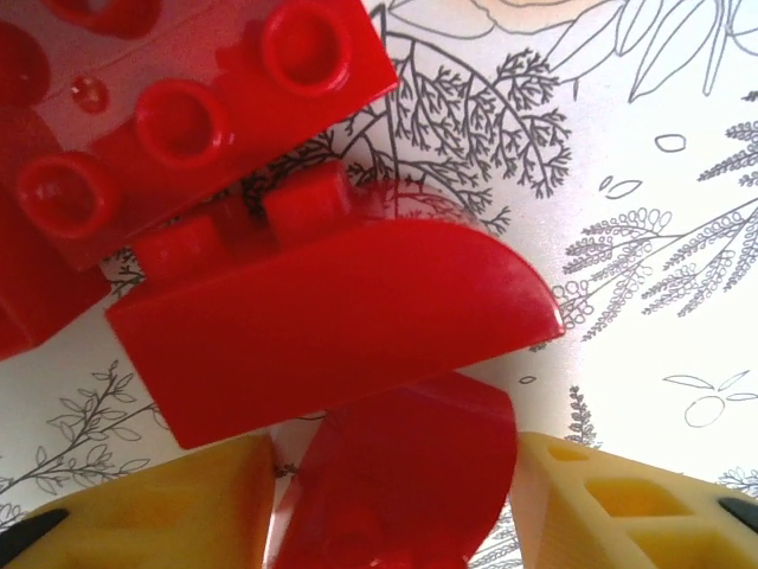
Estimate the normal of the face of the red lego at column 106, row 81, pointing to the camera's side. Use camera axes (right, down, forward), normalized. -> [0.04, 0.29, -0.96]
